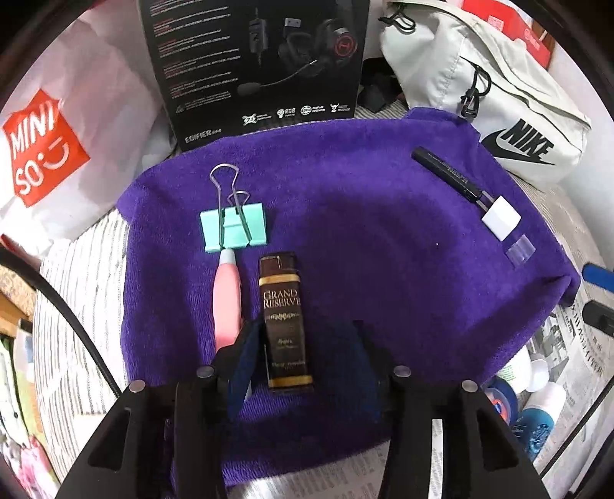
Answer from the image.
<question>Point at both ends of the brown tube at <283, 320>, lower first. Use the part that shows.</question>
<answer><291, 387> and <276, 253></answer>
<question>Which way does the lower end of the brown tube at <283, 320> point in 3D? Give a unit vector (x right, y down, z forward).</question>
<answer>(0.14, 0.85, -0.51)</answer>
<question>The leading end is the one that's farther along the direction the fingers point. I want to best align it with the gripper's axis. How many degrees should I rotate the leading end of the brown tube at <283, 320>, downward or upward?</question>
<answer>turn it down by 48°</answer>
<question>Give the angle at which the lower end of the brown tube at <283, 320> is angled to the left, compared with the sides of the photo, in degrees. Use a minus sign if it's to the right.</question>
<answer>-7</answer>
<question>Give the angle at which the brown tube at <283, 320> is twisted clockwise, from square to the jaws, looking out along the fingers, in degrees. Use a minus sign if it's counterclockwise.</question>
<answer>-11</answer>
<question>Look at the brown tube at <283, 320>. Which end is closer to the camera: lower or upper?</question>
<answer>lower</answer>
